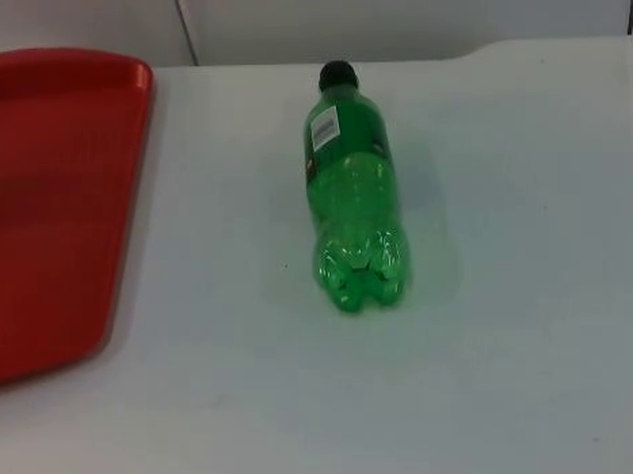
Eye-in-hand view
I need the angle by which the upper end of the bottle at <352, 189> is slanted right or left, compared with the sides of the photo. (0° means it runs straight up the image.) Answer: Left by 6°.
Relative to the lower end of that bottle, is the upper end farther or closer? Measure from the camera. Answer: Farther.
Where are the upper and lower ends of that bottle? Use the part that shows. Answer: <338, 61> and <366, 309>
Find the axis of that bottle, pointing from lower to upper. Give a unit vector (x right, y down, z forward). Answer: [-0.05, -0.74, 0.67]
